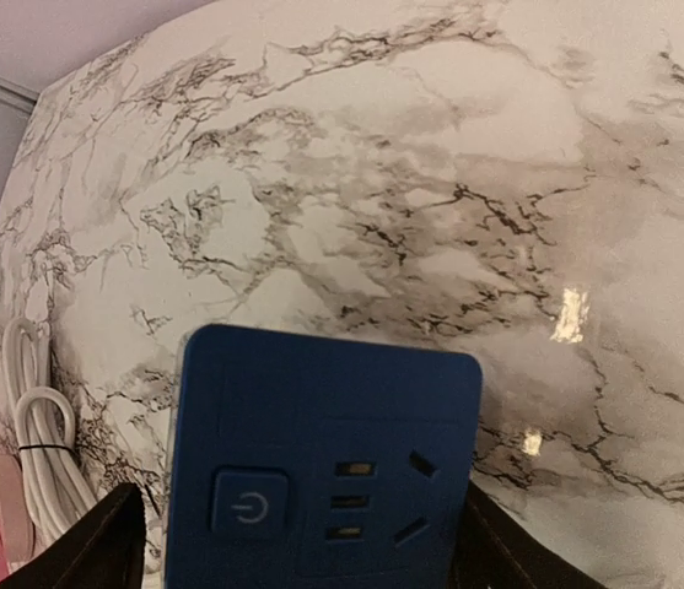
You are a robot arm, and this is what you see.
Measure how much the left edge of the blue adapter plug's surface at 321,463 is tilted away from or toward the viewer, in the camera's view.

16° toward the viewer

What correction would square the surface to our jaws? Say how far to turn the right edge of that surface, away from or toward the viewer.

turn it 10° toward the viewer

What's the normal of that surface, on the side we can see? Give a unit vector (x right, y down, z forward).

[0.31, -0.11, -0.94]

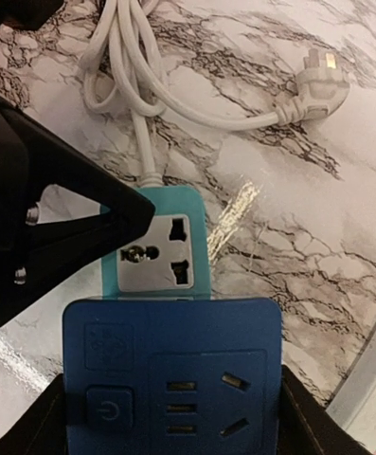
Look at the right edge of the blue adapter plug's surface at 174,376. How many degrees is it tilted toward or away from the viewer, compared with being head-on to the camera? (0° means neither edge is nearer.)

2° away from the viewer

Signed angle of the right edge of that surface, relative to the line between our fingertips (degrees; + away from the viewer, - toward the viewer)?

-1

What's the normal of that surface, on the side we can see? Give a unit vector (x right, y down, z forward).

[0.06, -0.20, -0.98]

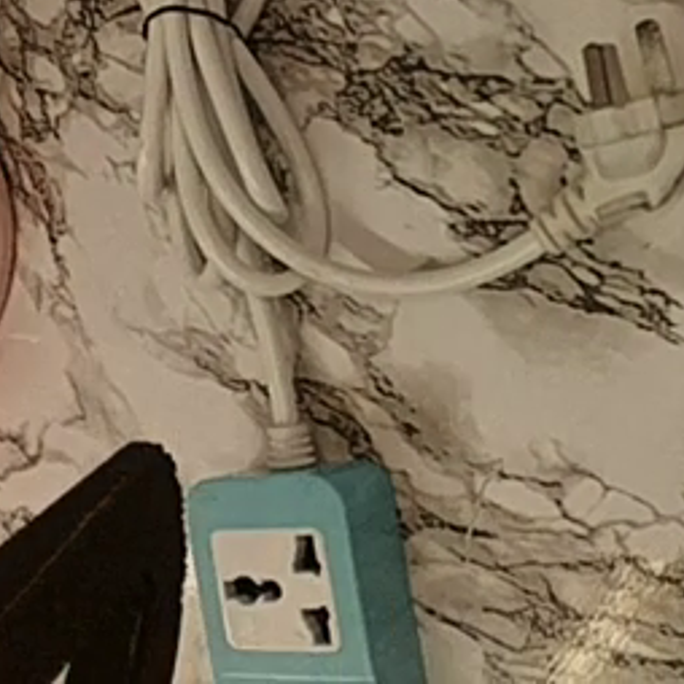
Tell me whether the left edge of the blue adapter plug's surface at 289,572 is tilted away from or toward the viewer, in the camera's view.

away from the viewer

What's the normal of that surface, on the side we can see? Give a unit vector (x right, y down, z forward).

[-0.43, -0.01, -0.90]

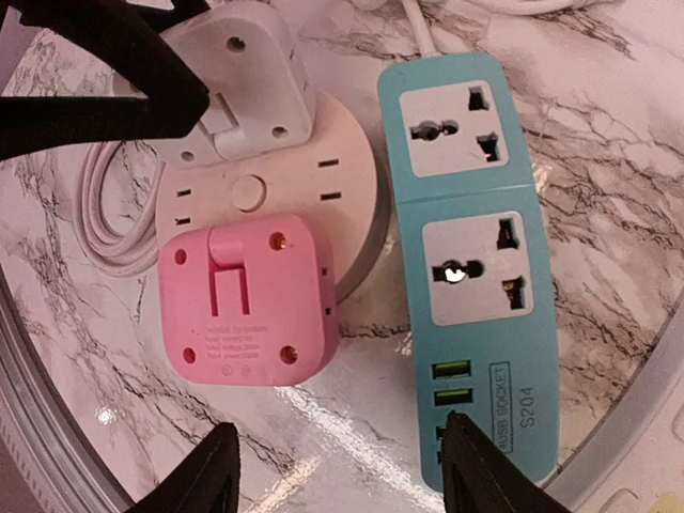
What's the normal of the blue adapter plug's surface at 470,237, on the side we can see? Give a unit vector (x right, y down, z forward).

[-0.27, -0.09, -0.96]

